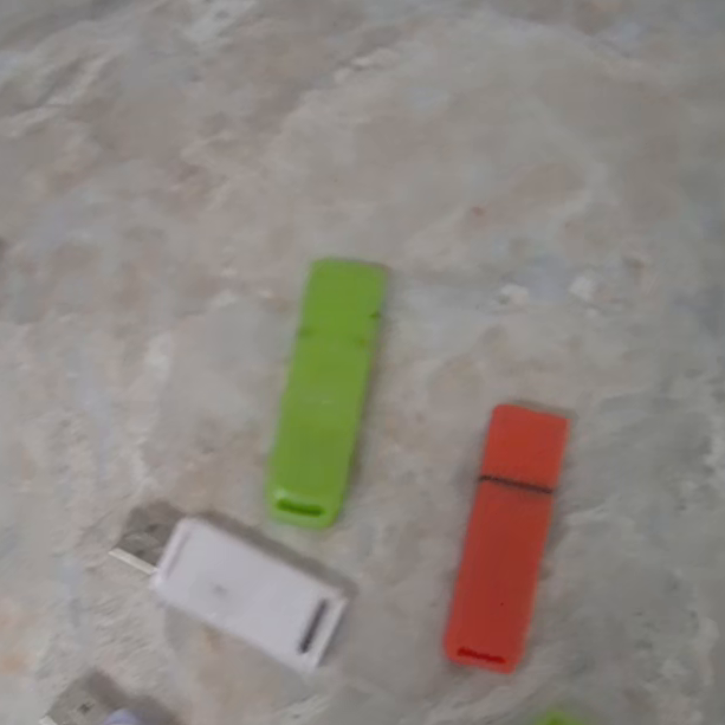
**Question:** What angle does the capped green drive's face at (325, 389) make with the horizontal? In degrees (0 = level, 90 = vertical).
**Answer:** 1 degree

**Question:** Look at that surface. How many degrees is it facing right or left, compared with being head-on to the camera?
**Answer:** 0 degrees

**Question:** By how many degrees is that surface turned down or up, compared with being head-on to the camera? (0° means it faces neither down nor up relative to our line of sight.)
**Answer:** 24 degrees up

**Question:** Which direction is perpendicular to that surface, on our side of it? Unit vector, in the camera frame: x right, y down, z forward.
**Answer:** (0.04, -0.43, -0.90)

